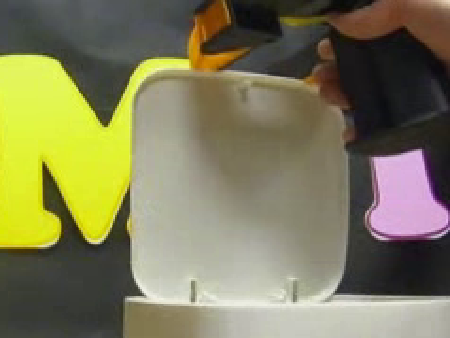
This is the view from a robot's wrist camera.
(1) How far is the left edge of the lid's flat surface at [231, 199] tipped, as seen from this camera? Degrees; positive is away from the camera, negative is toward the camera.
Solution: -23
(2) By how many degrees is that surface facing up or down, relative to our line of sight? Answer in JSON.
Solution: {"direction": "up", "degrees": 6}
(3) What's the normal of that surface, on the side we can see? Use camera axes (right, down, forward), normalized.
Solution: [0.37, -0.15, -0.92]
